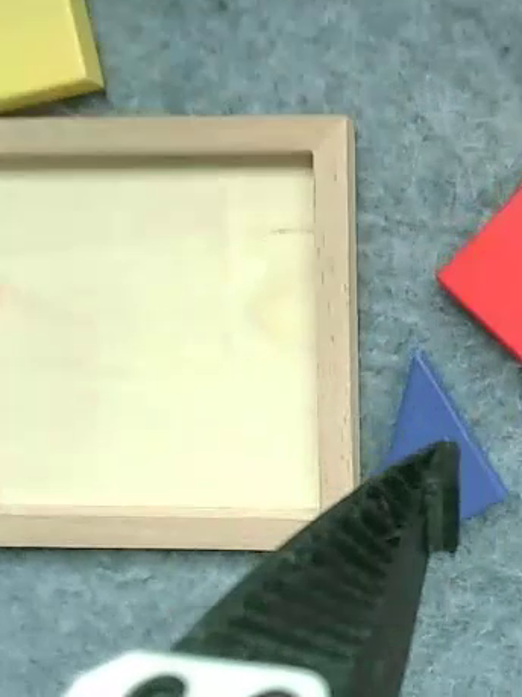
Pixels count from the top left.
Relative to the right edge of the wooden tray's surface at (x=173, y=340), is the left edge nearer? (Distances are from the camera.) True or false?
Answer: false
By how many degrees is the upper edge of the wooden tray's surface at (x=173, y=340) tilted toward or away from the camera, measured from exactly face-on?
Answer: 5° toward
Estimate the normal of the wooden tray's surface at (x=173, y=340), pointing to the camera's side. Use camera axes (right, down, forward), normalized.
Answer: x=-0.36, y=0.08, z=-0.93
